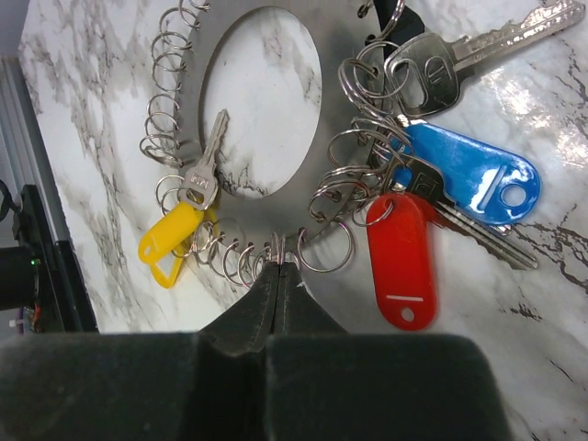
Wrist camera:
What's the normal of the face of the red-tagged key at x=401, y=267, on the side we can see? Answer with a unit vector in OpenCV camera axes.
(-0.61, 0.17, -0.77)

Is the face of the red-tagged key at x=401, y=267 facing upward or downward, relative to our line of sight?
down

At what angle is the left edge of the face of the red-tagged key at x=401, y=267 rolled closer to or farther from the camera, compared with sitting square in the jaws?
37 deg farther

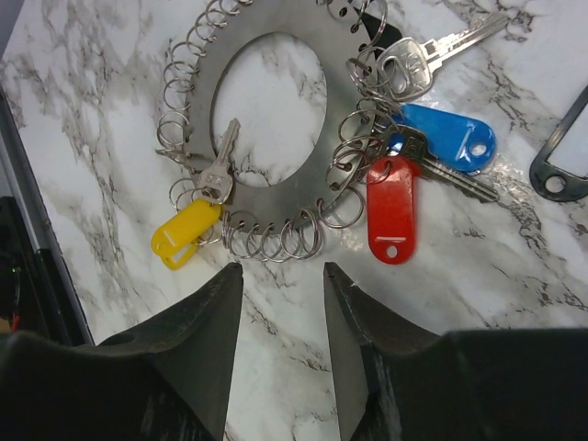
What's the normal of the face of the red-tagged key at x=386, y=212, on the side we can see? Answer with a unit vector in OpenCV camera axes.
(-0.54, 0.09, -0.84)

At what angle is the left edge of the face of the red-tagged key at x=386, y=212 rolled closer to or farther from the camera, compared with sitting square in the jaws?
32 deg farther

